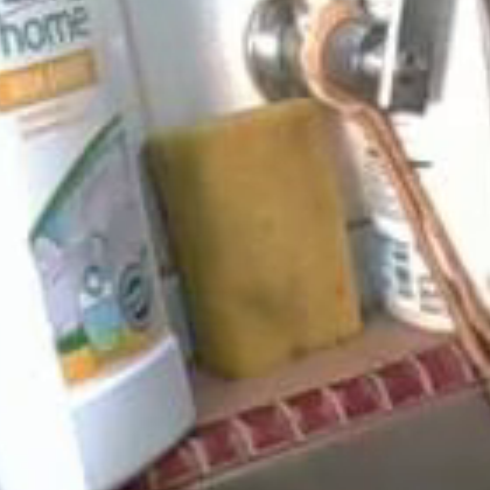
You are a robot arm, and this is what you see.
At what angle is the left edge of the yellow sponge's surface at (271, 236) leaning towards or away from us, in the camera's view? 29° towards
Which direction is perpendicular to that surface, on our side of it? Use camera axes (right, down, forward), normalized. (0.47, 0.07, -0.88)
